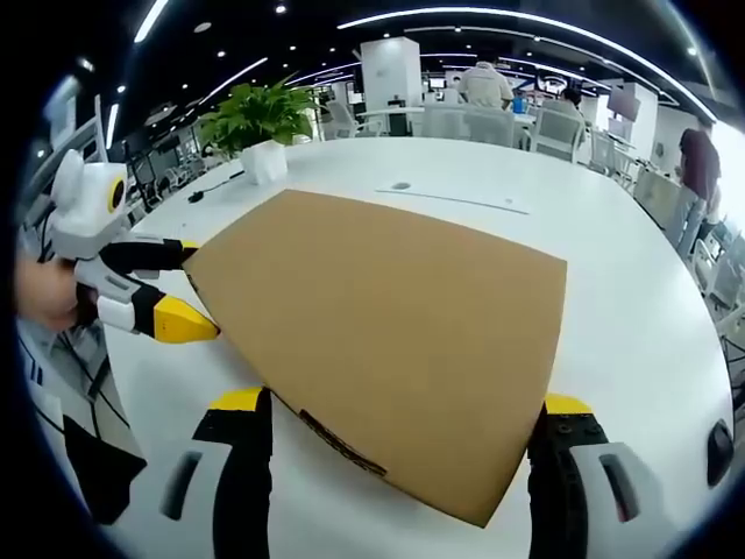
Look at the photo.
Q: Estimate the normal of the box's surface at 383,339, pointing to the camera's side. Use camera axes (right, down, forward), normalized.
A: (-0.16, -0.71, -0.69)
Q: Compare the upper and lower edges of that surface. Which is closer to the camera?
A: Lower
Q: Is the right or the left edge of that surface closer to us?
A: Right
